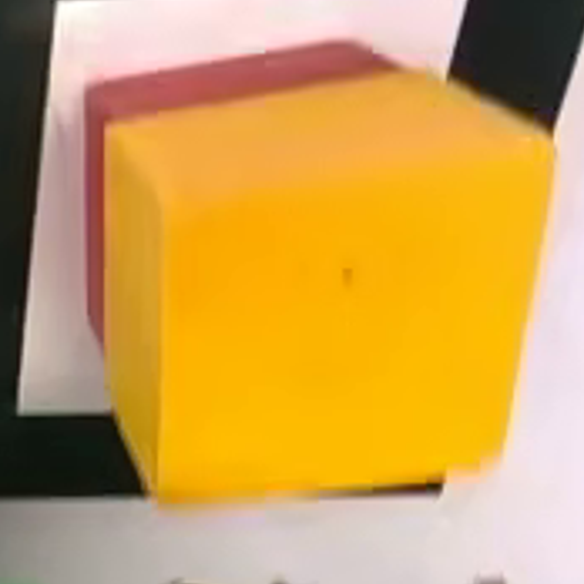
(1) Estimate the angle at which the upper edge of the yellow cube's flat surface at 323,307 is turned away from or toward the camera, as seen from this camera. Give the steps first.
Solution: Normal (right, down, forward): [0.29, 0.36, -0.89]
Result: Toward by 23 deg
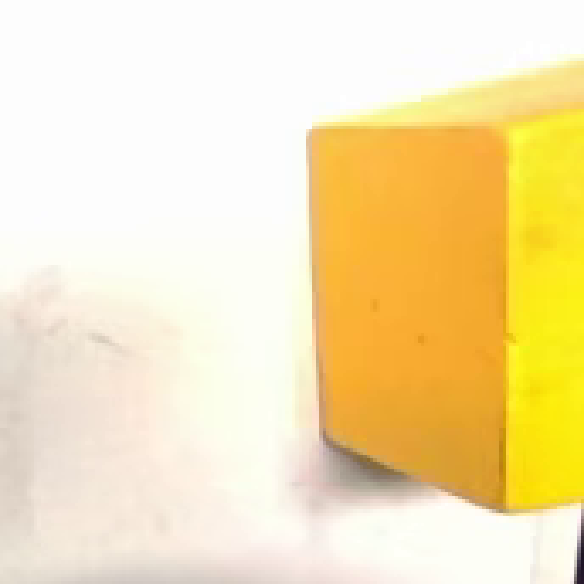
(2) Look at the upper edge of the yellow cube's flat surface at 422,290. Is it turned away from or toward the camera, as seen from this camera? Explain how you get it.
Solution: Normal (right, down, forward): [-0.91, 0.17, -0.39]
Result: Toward
